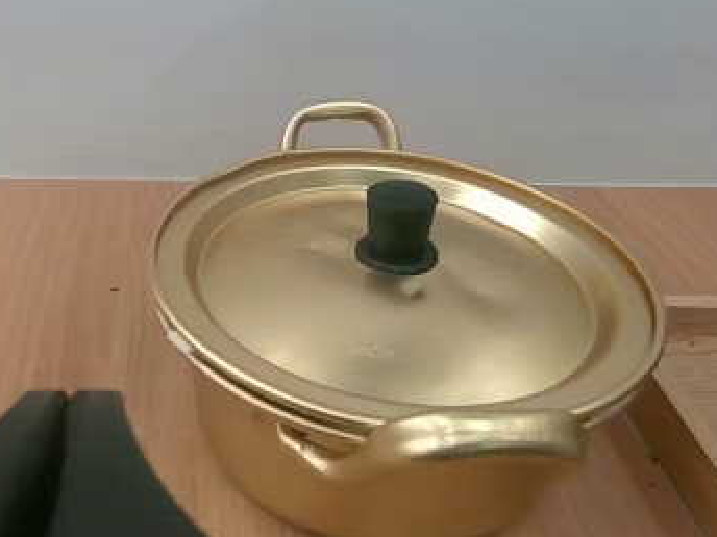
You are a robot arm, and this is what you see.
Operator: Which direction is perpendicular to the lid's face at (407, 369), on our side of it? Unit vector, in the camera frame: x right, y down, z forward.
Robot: x=0.12, y=-0.83, z=-0.54
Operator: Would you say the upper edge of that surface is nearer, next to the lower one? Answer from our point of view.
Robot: no
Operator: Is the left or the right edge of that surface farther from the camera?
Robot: the right edge
